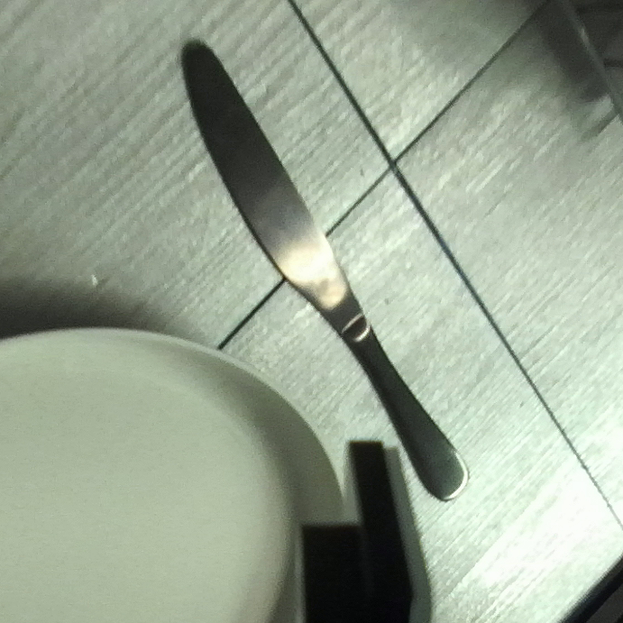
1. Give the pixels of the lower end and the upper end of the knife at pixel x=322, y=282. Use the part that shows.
x=458, y=494 and x=175, y=53
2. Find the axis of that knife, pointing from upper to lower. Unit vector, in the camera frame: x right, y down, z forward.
(0.47, 0.68, 0.56)
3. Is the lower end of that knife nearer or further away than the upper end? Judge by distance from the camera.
Further away.
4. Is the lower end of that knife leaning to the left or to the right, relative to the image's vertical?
Right.
